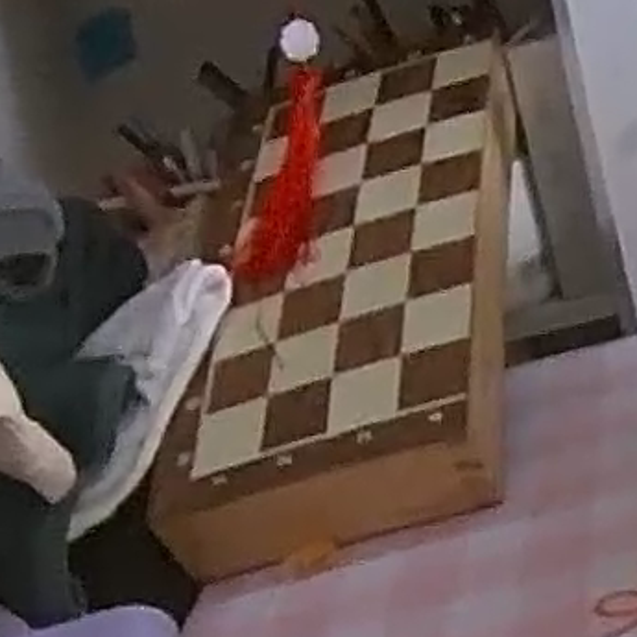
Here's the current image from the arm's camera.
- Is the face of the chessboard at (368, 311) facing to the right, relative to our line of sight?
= Nope.
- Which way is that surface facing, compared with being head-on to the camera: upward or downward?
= Up.
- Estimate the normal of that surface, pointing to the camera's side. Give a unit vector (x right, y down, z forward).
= [-0.40, -0.68, -0.61]
